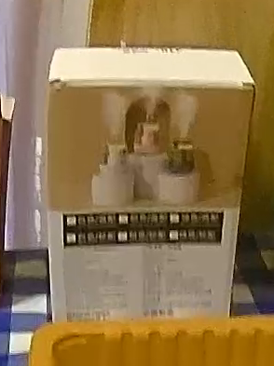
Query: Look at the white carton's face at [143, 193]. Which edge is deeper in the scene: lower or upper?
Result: Lower.
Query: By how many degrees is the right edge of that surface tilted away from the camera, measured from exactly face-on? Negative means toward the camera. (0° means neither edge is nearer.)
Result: 4
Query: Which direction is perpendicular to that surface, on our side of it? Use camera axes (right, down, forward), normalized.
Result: (0.05, 0.35, -0.93)
